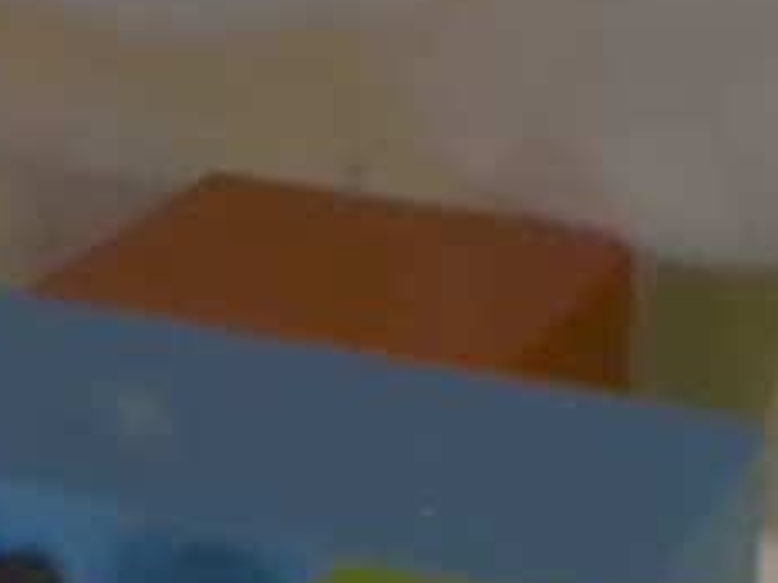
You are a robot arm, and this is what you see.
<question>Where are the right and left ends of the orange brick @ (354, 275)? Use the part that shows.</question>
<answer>(641, 315) and (51, 232)</answer>
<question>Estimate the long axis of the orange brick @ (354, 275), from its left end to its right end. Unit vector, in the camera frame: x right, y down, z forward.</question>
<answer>(0.88, 0.16, -0.44)</answer>
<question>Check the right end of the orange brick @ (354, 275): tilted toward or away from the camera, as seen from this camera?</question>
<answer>toward the camera</answer>
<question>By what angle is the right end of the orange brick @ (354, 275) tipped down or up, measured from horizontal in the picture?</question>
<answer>down by 8°</answer>
